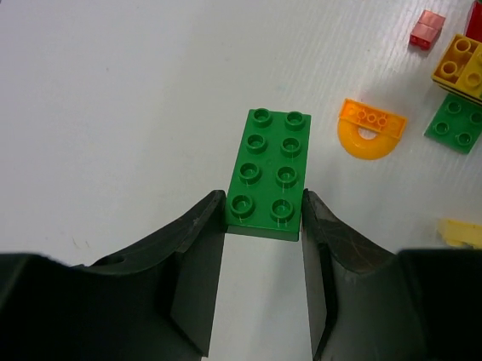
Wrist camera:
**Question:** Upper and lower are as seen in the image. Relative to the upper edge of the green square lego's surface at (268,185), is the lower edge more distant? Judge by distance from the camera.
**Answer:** no

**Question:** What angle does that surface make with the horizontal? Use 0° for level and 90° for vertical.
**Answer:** 37°

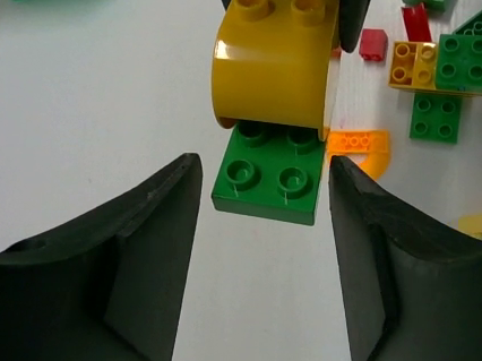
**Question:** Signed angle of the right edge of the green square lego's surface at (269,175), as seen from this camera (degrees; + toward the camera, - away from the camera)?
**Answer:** 7

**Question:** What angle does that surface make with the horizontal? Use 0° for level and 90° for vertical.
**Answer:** 23°

